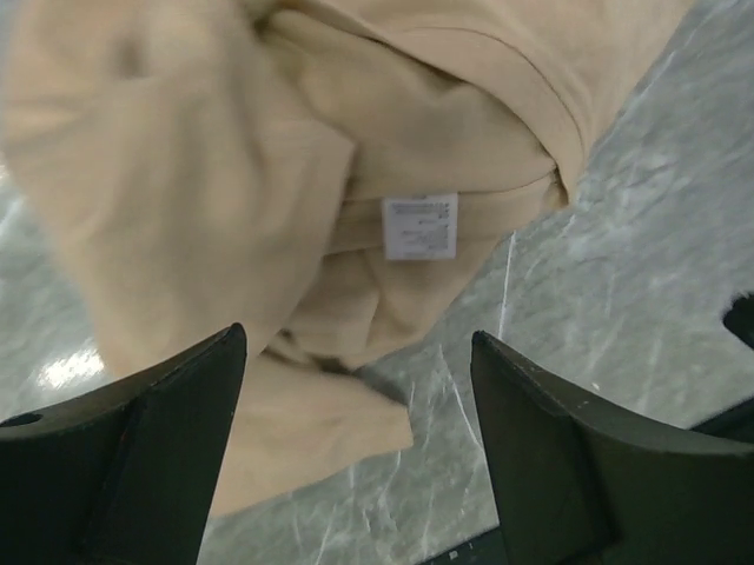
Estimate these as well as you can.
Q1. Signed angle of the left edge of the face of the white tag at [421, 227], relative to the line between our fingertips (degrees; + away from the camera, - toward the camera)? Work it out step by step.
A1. Normal (right, down, forward): [-0.02, 0.55, -0.83]
Line between the fingertips: [1.00, 0.01, 0.00]
Result: 0

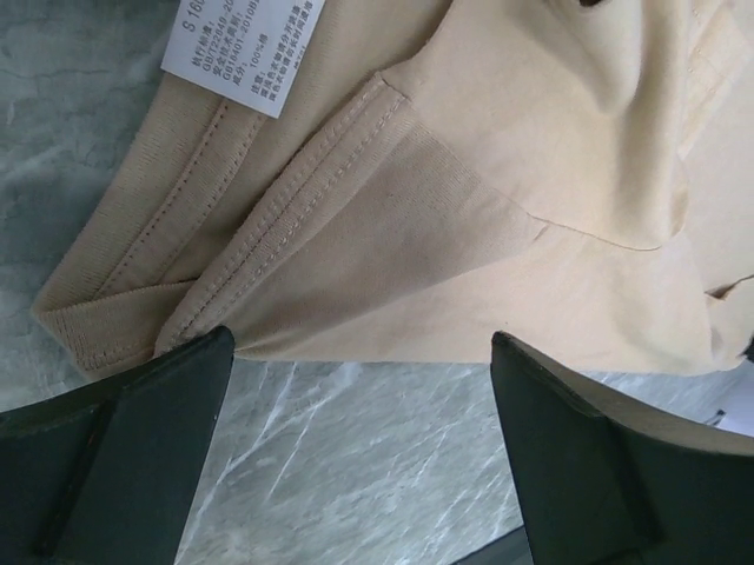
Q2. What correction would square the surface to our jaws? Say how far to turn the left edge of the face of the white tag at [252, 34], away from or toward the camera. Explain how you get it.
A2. Normal (right, down, forward): [0.47, 0.49, -0.73]
Line between the fingertips: [1.00, 0.01, 0.00]
Result: Turn it away from the camera by 29 degrees

